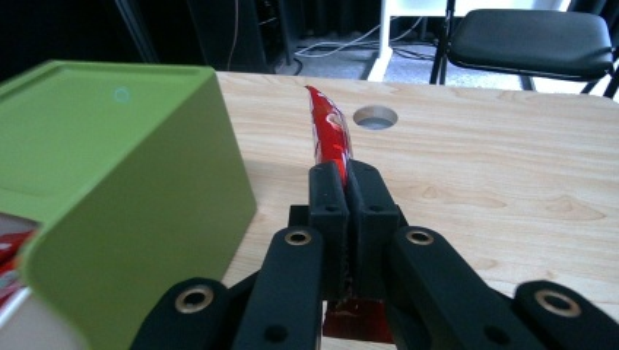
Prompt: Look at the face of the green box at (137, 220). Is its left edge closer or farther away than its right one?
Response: closer

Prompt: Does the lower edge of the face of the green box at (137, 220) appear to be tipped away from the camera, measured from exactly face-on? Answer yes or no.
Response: yes

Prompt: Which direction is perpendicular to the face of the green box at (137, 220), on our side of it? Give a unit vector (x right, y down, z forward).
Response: (0.96, 0.12, -0.25)

